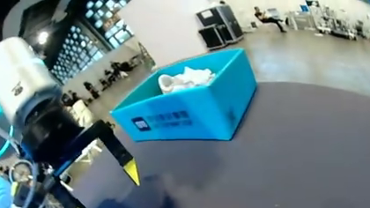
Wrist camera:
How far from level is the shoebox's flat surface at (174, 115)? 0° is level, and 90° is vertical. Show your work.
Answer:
Normal (right, down, forward): (-0.45, 0.54, -0.71)
Up: (-0.44, -0.81, -0.38)
Result: 89°
